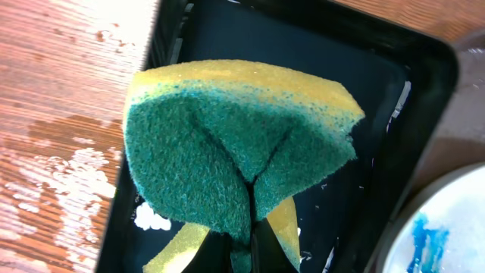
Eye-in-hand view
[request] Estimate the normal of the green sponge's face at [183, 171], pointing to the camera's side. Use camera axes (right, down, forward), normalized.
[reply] (0.08, 0.26, -0.96)
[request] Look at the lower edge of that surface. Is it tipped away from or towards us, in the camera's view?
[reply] away
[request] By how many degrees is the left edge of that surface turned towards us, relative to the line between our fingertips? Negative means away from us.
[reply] 5
